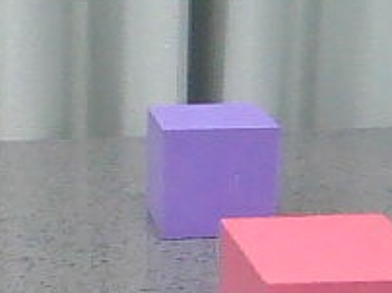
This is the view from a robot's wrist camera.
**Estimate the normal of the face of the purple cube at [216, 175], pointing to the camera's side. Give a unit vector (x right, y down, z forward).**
[0.19, 0.25, -0.95]

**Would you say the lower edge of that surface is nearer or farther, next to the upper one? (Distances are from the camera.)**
farther

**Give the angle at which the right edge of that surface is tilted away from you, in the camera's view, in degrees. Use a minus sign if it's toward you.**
13

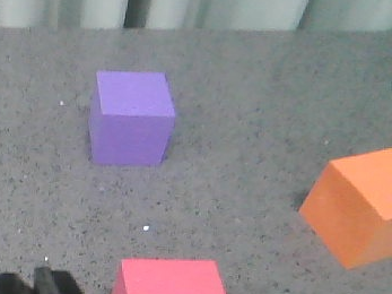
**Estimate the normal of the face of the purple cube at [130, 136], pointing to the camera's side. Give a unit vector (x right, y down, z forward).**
[0.20, 0.69, -0.69]

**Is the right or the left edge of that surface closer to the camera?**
left

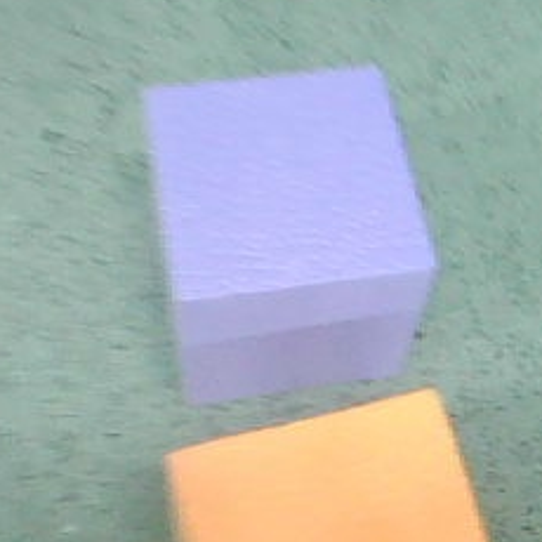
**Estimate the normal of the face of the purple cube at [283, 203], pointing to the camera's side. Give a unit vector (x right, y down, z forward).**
[0.04, -0.46, -0.88]

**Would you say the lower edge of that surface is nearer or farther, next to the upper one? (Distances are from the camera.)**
nearer

